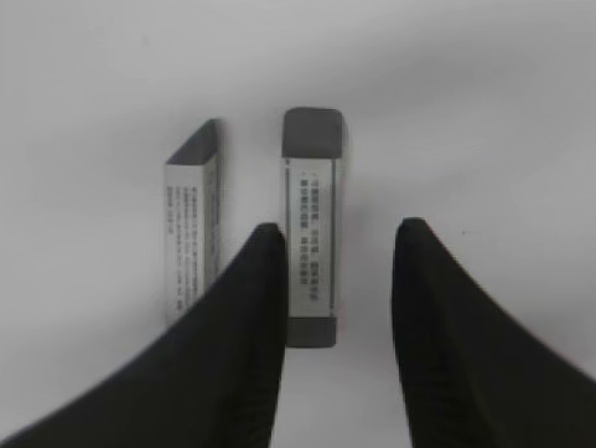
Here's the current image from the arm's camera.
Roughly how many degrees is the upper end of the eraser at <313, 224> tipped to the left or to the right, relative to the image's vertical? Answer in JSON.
{"direction": "left", "degrees": 1}

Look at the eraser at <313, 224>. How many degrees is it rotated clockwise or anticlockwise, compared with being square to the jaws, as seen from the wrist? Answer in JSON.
{"direction": "none", "degrees": 0}

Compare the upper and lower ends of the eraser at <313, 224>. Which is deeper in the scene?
Lower.

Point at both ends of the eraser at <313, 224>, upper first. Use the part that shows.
<311, 108> and <314, 347>

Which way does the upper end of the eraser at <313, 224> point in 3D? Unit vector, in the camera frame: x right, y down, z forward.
[-0.02, -0.95, -0.32]

